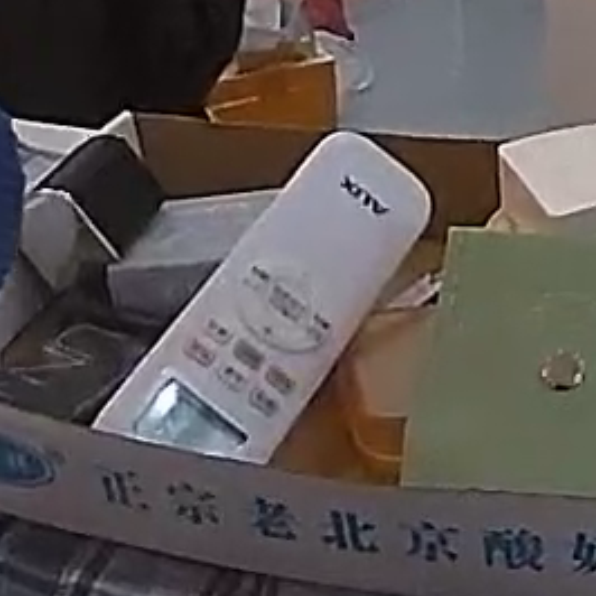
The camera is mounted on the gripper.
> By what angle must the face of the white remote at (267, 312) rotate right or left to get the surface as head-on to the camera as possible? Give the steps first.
Normal (right, down, forward): [0.38, -0.44, -0.81]
Result: turn it left by 24°
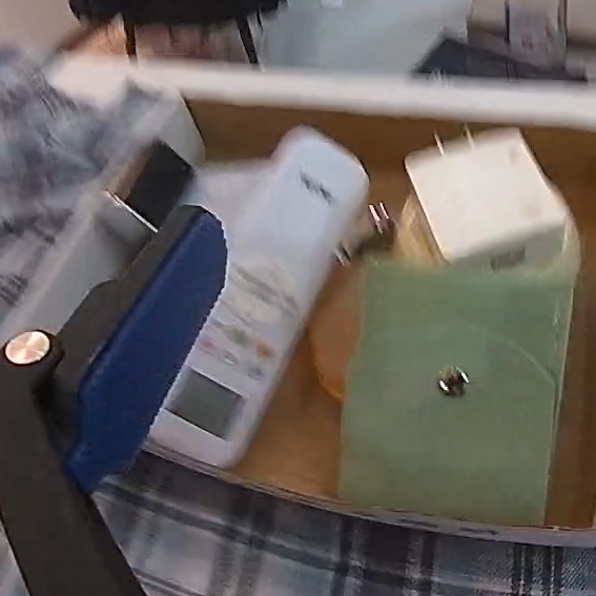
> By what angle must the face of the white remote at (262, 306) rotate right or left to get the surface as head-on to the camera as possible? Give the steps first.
Normal (right, down, forward): [0.26, -0.08, -0.96]
Result: turn it left by 12°
